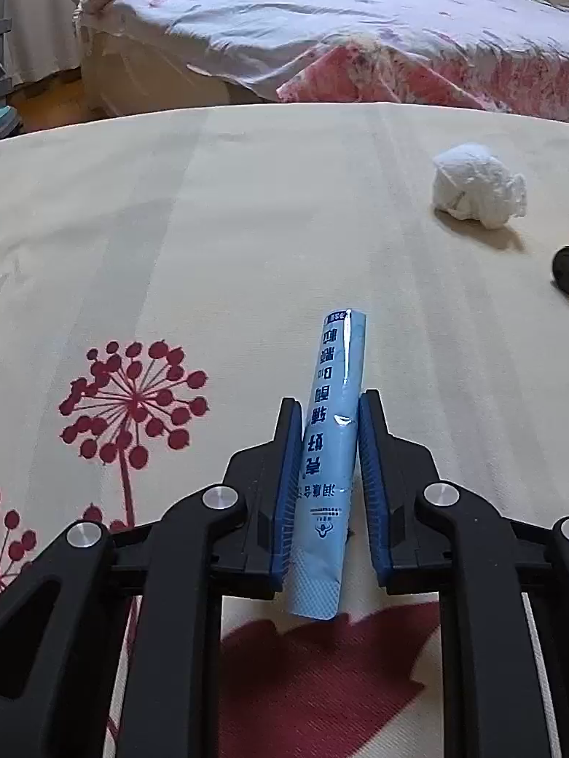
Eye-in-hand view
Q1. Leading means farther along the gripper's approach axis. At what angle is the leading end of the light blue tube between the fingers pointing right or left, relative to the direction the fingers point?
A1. Right by 7 deg.

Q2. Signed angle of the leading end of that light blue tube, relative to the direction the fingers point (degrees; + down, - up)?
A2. -33

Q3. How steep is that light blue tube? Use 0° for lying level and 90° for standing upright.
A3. 1 deg.

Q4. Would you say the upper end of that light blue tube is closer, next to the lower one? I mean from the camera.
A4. No.

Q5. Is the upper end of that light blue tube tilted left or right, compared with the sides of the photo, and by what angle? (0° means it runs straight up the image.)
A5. Right by 6 deg.

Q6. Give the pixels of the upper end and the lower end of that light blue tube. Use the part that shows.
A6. column 344, row 309 and column 309, row 618

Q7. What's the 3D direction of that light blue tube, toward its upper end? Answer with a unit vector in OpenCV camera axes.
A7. (0.16, -0.84, 0.51)

